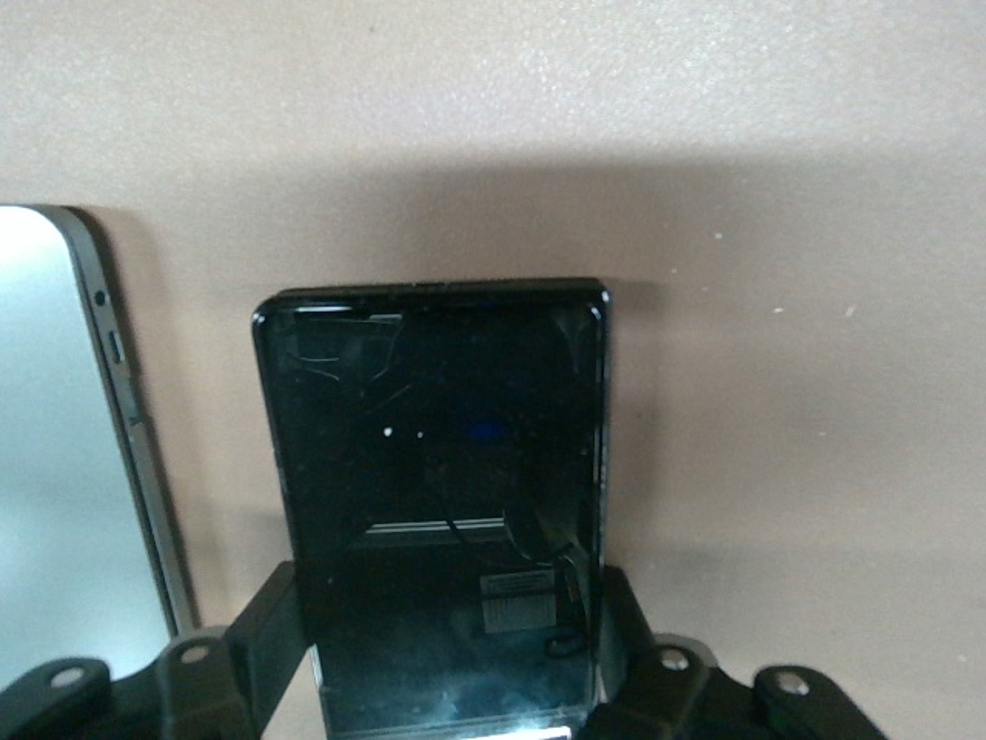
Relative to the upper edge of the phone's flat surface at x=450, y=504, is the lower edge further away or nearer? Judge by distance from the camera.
Further away.

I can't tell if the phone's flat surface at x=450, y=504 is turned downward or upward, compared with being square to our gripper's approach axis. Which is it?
Down.

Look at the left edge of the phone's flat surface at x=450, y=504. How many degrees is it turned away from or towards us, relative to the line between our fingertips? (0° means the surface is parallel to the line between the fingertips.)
Away by 2°.

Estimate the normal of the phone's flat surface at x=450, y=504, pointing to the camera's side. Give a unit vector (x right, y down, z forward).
[-0.02, 0.36, -0.93]

